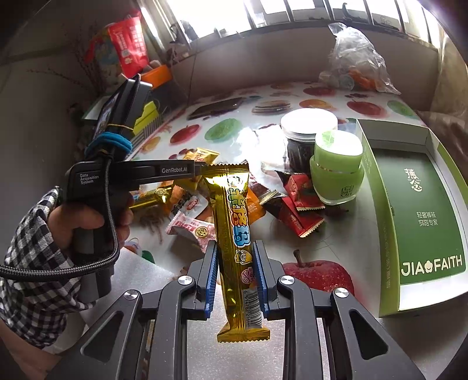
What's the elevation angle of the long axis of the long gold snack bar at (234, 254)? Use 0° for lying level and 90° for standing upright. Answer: 23°
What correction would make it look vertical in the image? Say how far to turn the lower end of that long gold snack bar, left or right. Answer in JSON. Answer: {"turn": "left", "degrees": 7}
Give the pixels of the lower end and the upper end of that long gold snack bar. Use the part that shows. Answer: (246, 342) and (224, 164)
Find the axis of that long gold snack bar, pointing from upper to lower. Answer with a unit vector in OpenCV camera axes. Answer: (0.12, 0.92, -0.38)
